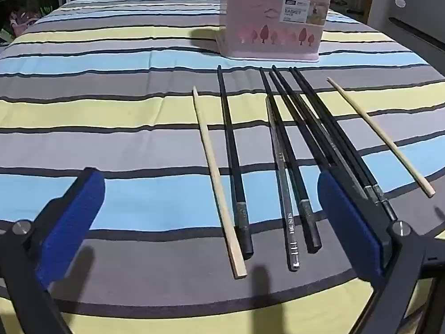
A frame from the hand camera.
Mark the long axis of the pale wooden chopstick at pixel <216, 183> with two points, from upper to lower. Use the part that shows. <193, 87> and <240, 277>
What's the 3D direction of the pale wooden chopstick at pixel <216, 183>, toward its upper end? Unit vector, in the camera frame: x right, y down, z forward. x=-0.20, y=-0.73, z=0.65
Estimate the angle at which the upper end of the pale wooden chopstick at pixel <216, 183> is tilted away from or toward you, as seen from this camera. Away by 43°
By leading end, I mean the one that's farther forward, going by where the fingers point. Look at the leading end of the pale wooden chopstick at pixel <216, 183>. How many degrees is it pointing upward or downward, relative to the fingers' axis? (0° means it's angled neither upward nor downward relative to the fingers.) Up by 17°
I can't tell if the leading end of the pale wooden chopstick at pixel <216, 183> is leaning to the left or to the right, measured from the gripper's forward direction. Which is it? Left
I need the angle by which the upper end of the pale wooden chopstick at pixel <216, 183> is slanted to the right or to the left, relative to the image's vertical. Left by 14°
